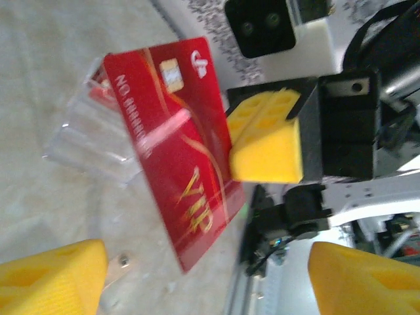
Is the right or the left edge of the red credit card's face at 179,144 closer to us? left
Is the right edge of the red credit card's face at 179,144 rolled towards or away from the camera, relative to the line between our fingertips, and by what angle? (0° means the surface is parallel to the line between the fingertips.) away by 52 deg
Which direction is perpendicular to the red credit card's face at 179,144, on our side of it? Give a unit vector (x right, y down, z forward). (0.79, 0.05, -0.61)
